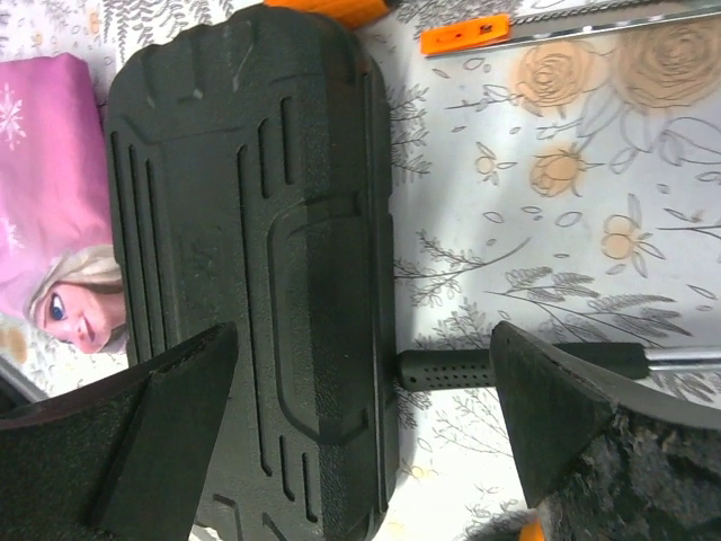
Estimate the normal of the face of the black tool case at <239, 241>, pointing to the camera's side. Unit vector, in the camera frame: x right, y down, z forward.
[-0.48, 0.14, -0.87]

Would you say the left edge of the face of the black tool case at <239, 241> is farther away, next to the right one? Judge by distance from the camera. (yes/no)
Yes

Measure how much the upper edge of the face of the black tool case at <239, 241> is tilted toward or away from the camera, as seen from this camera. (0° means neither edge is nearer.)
7 degrees toward

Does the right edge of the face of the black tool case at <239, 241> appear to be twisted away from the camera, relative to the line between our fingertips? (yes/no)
No

